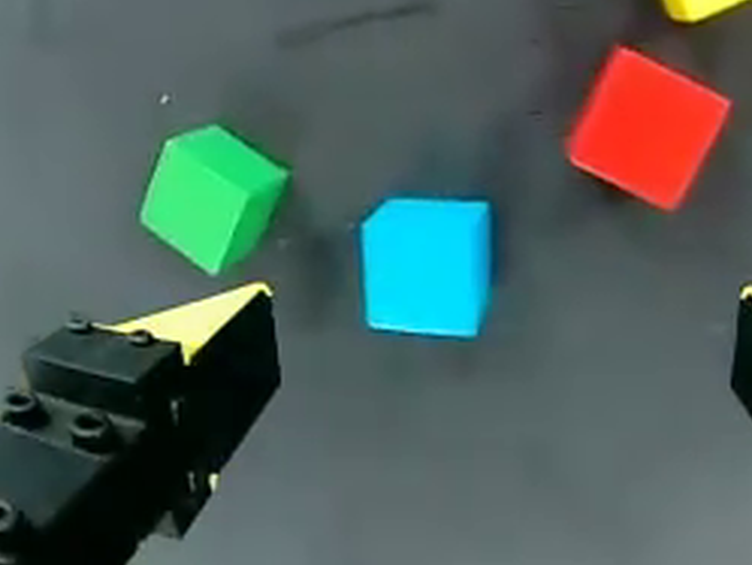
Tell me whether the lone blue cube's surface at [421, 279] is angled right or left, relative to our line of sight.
left
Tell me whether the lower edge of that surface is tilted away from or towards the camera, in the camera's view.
away
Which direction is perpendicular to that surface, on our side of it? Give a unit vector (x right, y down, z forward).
[-0.29, 0.30, -0.91]
